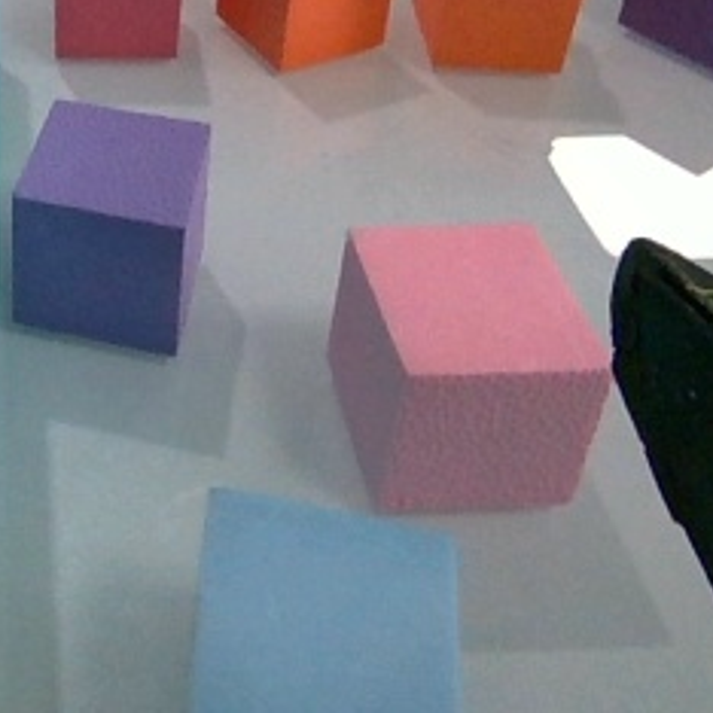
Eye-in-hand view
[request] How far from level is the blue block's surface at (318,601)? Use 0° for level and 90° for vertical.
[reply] 0°
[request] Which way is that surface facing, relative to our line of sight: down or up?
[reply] Up
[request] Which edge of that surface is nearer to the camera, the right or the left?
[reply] Left
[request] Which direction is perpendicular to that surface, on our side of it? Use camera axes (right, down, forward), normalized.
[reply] [0.16, -0.69, -0.71]
